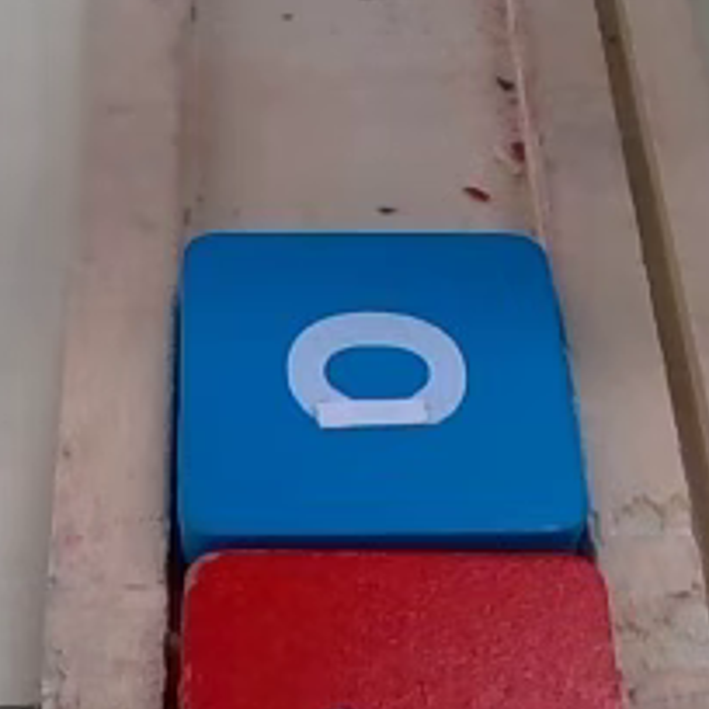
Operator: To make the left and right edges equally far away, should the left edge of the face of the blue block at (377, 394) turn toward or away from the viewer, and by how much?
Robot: Turn it 7 degrees away from the viewer.
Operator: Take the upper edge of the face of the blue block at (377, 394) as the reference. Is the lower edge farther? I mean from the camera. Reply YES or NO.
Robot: NO
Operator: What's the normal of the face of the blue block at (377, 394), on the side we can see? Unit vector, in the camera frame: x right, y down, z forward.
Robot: [0.08, -0.67, -0.74]
